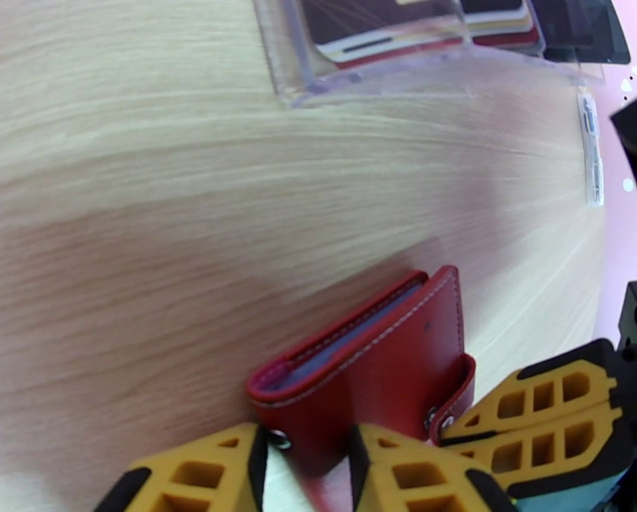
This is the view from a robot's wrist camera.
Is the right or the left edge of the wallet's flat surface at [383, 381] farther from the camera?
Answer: right
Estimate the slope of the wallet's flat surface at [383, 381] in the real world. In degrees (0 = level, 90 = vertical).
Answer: 2°
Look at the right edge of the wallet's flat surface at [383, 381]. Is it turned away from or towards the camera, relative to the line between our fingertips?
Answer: away
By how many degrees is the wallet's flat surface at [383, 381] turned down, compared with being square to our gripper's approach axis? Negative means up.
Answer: -20
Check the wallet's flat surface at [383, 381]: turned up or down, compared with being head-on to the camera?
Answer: down
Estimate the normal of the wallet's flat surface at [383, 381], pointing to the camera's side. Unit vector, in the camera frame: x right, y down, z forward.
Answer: [0.58, 0.09, -0.81]
